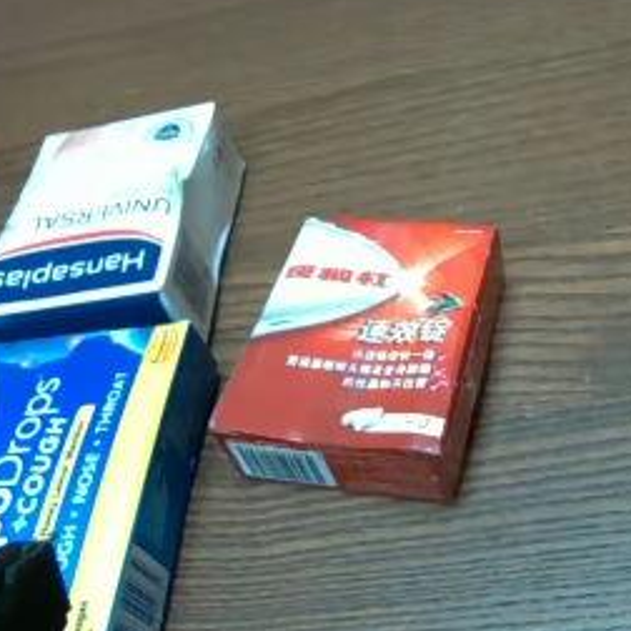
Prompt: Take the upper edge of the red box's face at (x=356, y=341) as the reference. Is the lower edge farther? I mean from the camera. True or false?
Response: false

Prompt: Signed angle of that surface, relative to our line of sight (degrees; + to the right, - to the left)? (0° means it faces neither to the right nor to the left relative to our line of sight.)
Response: -19

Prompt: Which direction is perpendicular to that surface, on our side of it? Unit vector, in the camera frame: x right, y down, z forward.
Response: [-0.30, -0.61, -0.73]

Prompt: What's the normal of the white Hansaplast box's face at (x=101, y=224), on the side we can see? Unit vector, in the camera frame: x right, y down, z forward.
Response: [-0.30, -0.64, -0.71]

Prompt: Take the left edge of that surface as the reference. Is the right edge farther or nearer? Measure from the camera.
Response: nearer

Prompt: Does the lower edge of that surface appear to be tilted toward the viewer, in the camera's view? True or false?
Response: true

